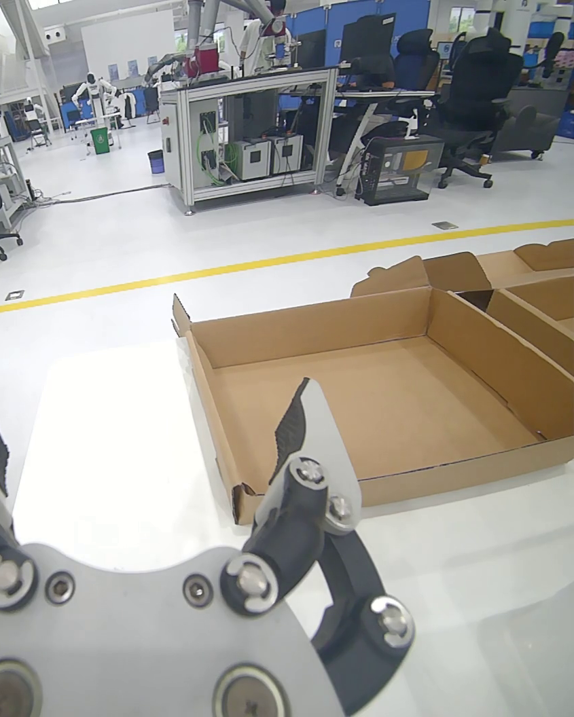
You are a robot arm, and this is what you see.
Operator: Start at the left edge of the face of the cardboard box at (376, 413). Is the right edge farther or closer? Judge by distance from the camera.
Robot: Farther
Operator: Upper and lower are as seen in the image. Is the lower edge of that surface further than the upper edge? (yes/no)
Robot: No
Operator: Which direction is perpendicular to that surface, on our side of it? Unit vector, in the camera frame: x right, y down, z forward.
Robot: (0.11, -0.77, -0.63)
